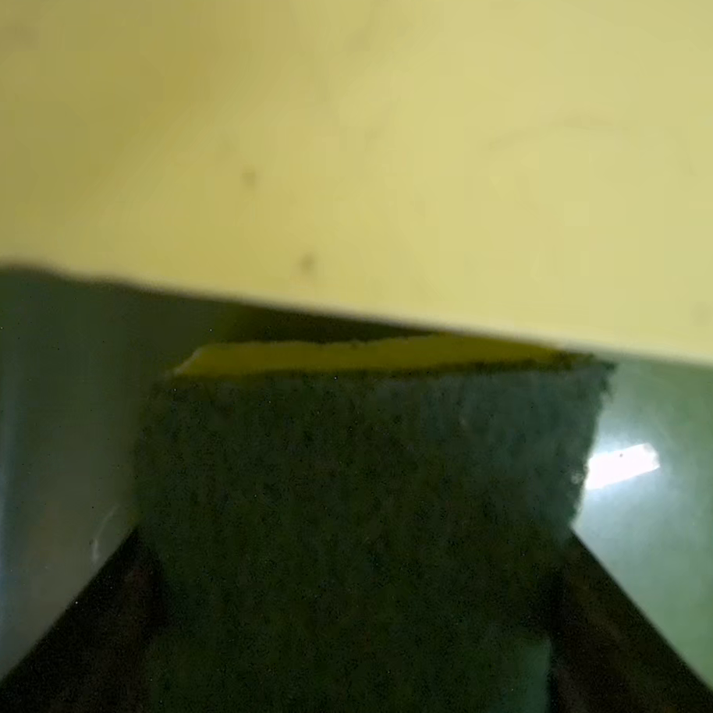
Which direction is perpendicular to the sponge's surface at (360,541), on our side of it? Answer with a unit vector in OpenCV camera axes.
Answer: (0.05, 0.35, -0.94)
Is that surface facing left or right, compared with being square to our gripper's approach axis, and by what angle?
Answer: right by 2 deg
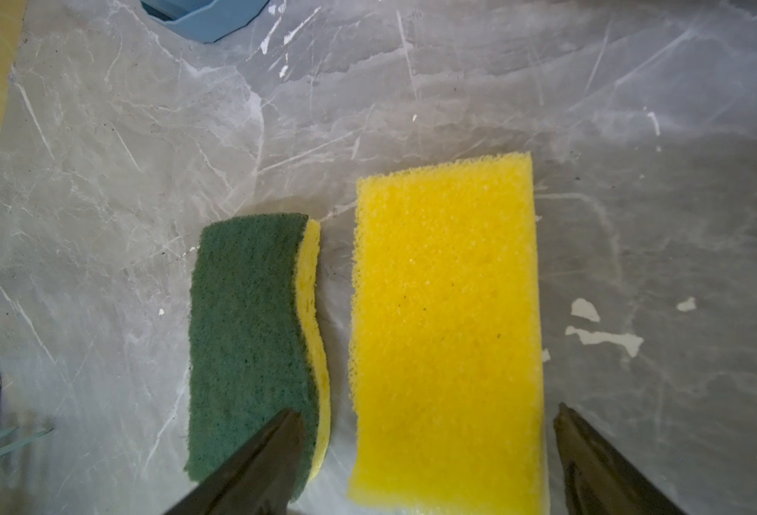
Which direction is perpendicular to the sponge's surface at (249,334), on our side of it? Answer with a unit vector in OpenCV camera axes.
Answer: (-0.40, -0.15, -0.90)
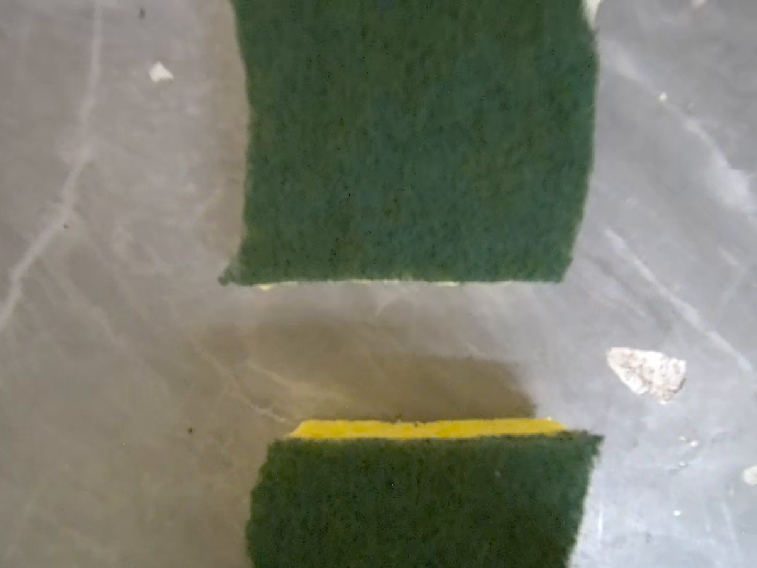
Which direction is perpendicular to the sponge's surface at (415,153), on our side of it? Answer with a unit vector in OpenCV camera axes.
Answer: (0.10, -0.10, -0.99)
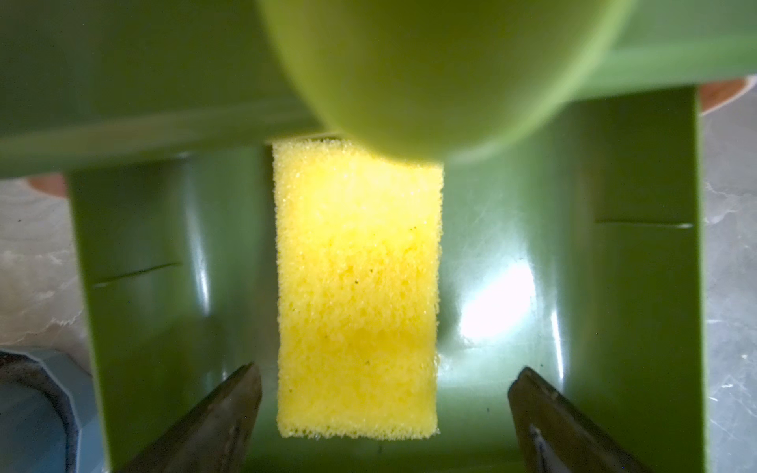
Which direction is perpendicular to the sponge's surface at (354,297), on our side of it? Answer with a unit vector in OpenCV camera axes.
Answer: (-0.05, 0.01, -1.00)
